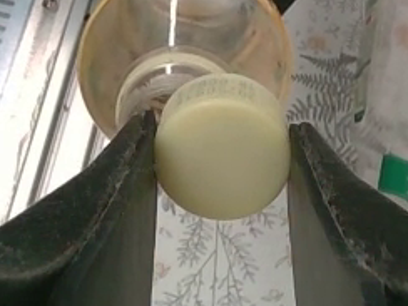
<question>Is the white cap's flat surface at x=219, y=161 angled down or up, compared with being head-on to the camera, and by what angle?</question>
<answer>down by 27 deg</answer>
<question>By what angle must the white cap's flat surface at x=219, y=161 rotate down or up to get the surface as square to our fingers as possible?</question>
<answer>turn it down by 32 deg</answer>
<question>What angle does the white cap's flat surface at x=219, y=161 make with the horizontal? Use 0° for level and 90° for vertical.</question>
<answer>41 deg</answer>
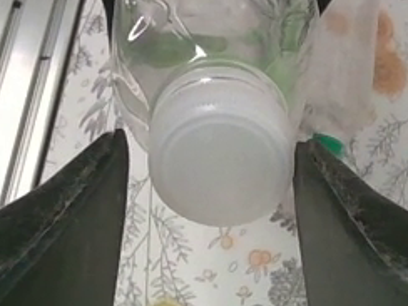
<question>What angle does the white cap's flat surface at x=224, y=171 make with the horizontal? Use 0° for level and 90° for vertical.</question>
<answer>49 deg</answer>
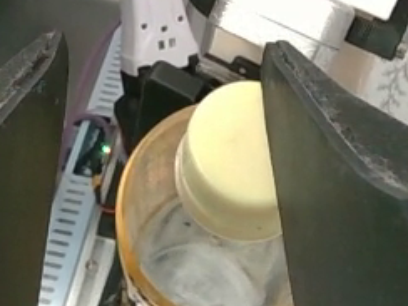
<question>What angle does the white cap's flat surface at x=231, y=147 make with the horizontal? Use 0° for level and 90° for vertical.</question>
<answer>12 deg</answer>
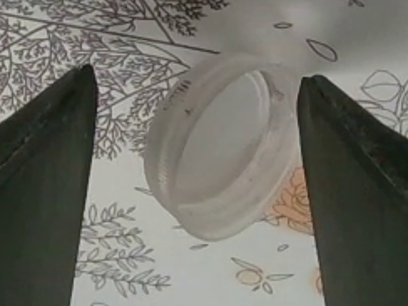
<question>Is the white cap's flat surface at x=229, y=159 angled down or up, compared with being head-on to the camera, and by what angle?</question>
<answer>down by 36 deg</answer>
